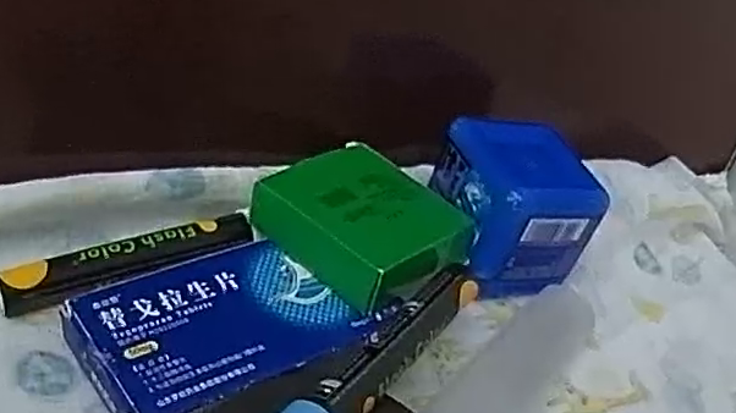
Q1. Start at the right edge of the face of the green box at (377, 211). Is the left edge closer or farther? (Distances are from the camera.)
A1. closer

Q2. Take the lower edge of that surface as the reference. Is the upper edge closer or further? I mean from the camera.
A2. further

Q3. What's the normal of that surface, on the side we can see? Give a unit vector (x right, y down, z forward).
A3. (0.28, -0.78, -0.56)

